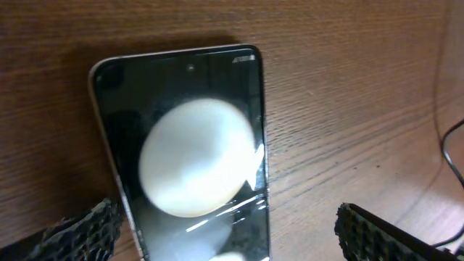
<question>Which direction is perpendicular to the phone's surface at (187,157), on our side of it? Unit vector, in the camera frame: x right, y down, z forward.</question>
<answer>[0.52, 0.24, -0.82]</answer>
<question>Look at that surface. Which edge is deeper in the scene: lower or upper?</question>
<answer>Lower</answer>
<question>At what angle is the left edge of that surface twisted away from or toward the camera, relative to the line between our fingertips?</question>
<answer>31 deg toward</answer>
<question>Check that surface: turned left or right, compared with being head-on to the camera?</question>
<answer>Right</answer>
